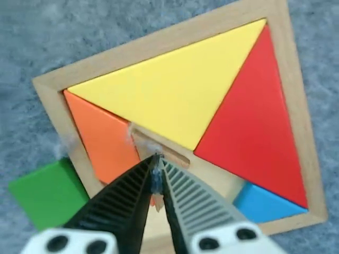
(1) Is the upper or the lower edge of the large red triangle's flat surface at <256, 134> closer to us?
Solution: upper
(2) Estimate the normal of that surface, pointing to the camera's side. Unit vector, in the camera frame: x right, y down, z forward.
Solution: x=-0.03, y=0.28, z=-0.96
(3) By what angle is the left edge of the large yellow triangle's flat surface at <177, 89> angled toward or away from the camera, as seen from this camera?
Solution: away by 1°
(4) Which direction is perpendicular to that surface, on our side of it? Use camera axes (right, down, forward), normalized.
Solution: x=-0.06, y=0.25, z=-0.97
